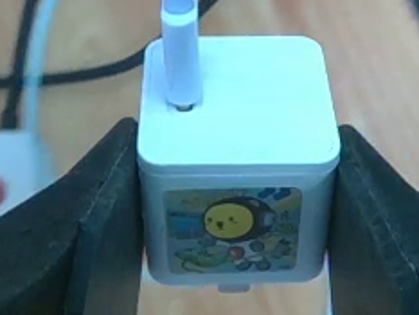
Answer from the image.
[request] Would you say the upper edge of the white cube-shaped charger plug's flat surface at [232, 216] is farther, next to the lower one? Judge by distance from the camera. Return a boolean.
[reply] false
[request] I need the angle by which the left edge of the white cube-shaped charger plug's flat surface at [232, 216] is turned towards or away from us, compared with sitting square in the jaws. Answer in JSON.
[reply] {"direction": "towards", "degrees": 2}
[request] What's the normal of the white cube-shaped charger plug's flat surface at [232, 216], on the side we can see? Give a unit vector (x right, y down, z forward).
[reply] (-0.02, 0.70, -0.72)
